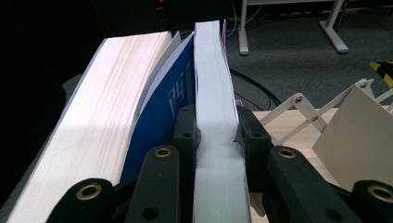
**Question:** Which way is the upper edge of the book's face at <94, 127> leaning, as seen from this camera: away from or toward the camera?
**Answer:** Away from the camera.

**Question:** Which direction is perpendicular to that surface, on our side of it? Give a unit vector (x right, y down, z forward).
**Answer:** x=-0.07, y=-0.66, z=-0.75

